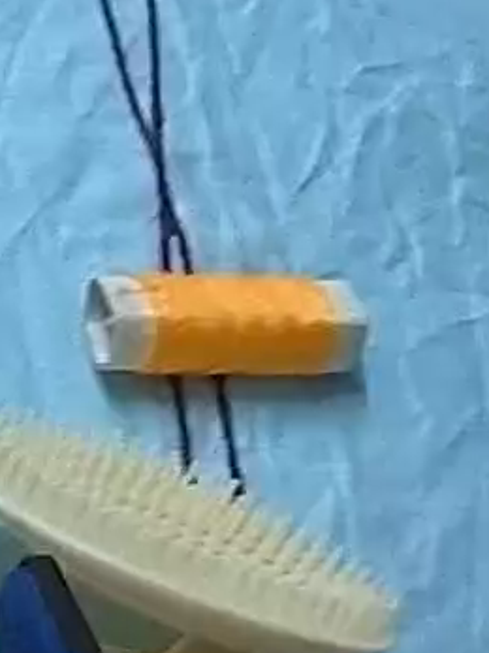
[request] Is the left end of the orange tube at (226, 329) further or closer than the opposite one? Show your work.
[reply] Ends: left (85, 324); right (366, 333)
Axis, right to left (right, down, forward): [-0.86, -0.03, -0.51]
Result: Closer
